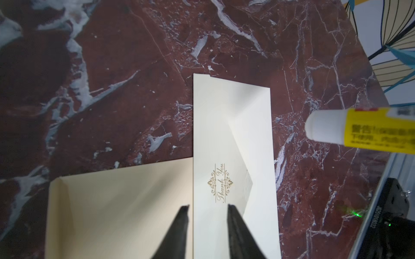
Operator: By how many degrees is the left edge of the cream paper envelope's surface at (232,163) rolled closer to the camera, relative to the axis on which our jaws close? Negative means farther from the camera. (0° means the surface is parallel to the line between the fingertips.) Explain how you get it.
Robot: Normal (right, down, forward): (0.37, -0.12, -0.92)
Line between the fingertips: (1.00, 0.00, 0.00)
Result: 22
